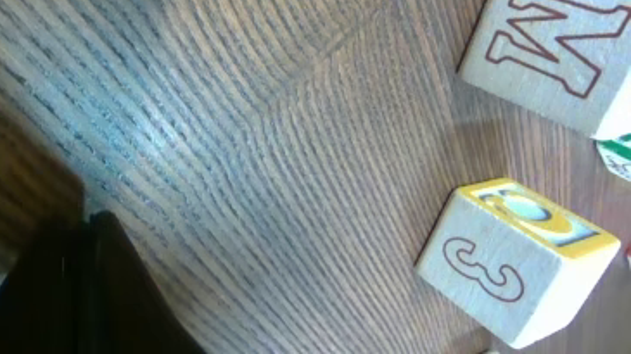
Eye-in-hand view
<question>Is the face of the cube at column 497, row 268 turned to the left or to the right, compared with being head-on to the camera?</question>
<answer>left</answer>
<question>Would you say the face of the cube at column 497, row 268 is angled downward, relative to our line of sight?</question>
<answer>yes</answer>
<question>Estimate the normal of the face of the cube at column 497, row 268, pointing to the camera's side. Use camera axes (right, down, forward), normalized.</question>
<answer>[-0.63, 0.13, -0.76]</answer>
